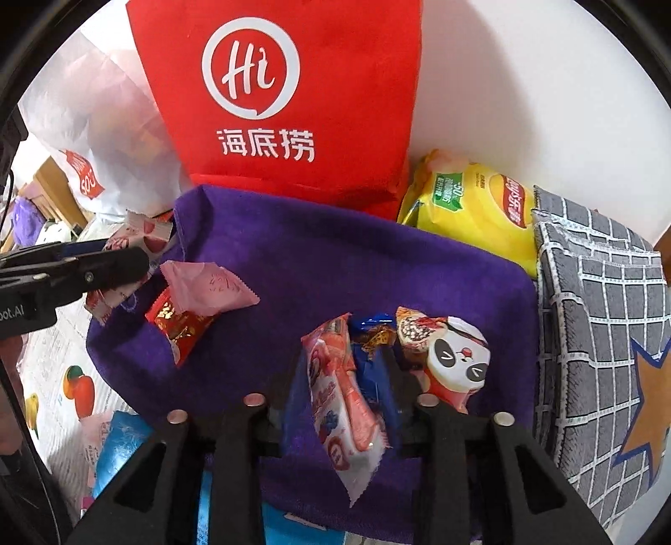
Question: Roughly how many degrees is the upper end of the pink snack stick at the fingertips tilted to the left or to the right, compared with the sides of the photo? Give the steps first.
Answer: Ends: upper (321, 319); lower (366, 502)
Result: 14° left

